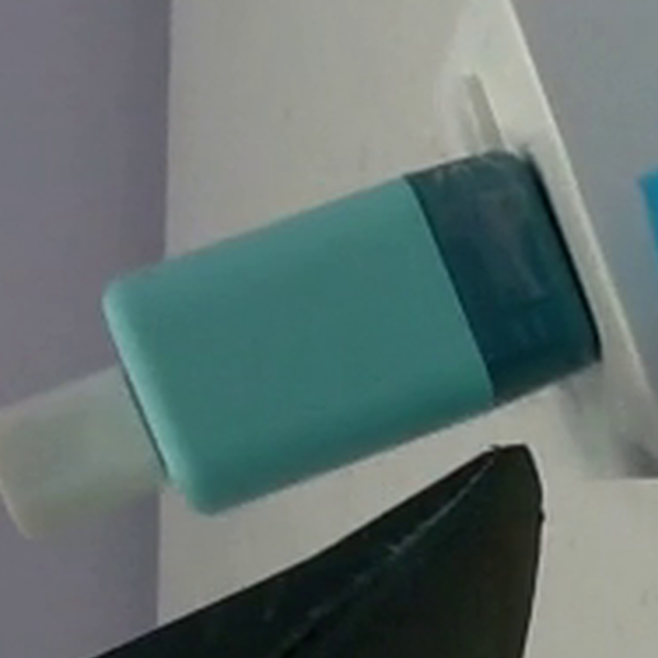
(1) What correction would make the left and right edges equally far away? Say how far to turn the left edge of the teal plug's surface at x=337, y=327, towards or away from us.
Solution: turn it 10 degrees towards us
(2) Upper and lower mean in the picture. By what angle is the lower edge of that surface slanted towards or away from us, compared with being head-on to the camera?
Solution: 7 degrees towards
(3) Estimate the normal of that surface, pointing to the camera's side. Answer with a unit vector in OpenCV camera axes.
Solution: x=-0.18, y=-0.11, z=-0.98
